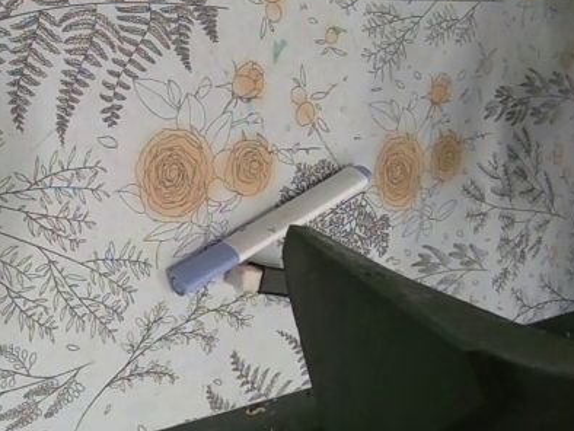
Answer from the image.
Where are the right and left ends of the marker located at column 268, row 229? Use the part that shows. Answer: column 368, row 169 and column 172, row 286
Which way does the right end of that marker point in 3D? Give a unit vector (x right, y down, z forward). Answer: (0.69, -0.43, 0.59)
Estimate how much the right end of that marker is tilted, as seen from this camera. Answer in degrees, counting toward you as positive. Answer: -35
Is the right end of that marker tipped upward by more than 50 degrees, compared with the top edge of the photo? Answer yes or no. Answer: No.
